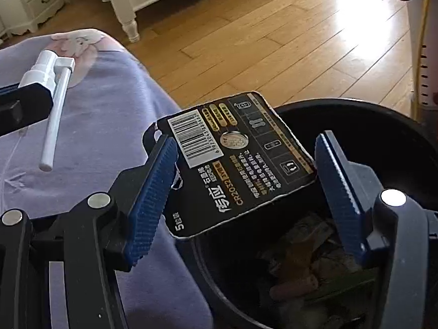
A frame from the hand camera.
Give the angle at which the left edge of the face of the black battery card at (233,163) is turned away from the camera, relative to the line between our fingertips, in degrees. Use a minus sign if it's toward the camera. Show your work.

Normal (right, down, forward): x=-0.06, y=-0.51, z=-0.85
Line between the fingertips: x=1.00, y=0.02, z=-0.08
Result: 0

